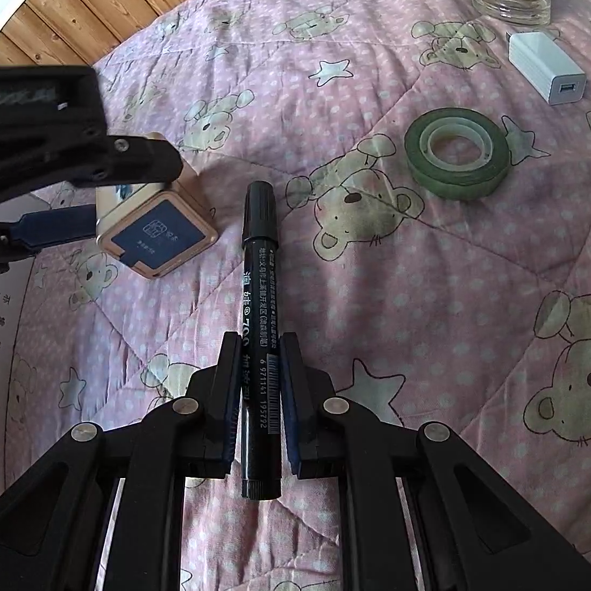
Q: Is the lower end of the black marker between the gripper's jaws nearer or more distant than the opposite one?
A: nearer
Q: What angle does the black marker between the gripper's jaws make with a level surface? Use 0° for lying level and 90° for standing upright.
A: 5 degrees
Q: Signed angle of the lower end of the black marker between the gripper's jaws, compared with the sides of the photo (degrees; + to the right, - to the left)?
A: 0
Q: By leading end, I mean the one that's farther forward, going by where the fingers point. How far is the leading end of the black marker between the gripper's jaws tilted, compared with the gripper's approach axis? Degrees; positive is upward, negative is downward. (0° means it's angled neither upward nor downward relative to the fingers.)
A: 43
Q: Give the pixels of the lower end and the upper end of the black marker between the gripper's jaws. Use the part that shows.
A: [261, 499] and [259, 180]
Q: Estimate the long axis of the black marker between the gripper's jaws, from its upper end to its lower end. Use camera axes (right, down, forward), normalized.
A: x=0.06, y=0.90, z=-0.43
